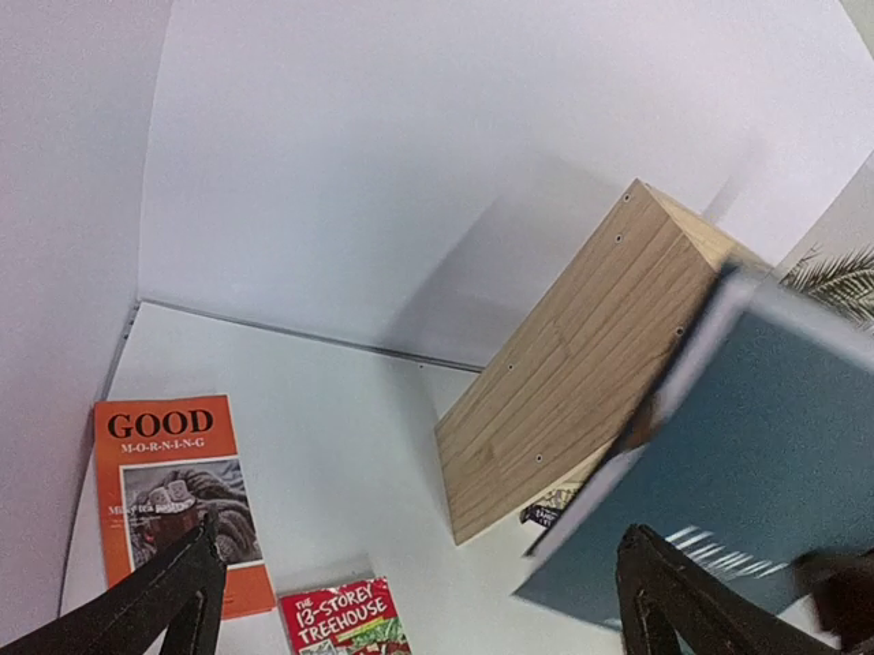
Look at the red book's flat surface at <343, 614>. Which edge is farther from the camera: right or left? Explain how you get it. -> Normal (right, down, forward): x=0.41, y=-0.64, z=-0.65
Result: right
